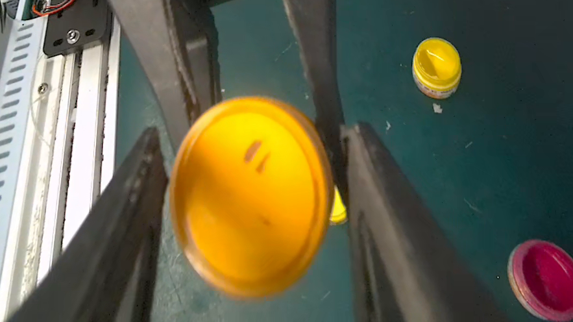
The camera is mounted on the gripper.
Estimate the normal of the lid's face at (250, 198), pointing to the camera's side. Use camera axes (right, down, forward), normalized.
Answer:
x=-0.05, y=0.21, z=-0.98
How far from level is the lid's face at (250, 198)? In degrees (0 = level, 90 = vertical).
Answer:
26 degrees
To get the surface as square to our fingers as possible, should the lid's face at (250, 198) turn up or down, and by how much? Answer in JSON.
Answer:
{"turn": "down", "degrees": 43}
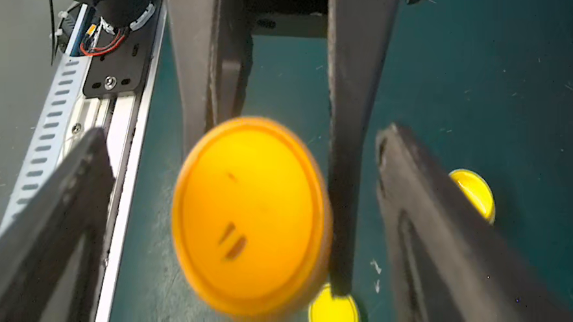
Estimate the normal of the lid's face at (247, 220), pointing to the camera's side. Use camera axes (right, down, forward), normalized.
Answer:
x=0.00, y=0.07, z=-1.00
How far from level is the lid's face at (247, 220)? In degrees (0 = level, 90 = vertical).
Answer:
27 degrees
